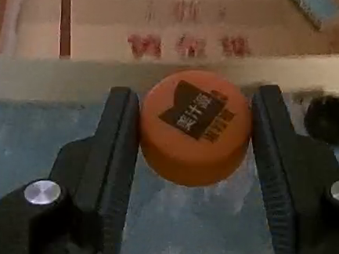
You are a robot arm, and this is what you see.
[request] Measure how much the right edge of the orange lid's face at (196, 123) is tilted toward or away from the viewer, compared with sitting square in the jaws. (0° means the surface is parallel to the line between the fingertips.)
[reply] Away from the viewer by 3°.
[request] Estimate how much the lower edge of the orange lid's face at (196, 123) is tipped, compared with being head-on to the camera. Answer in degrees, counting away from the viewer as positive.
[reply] -33
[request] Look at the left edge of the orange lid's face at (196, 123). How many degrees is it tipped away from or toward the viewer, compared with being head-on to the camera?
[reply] Toward the viewer by 4°.
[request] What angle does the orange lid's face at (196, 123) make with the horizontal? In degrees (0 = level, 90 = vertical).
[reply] 10°.
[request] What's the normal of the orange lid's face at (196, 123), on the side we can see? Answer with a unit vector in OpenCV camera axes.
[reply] [0.02, -0.54, -0.84]
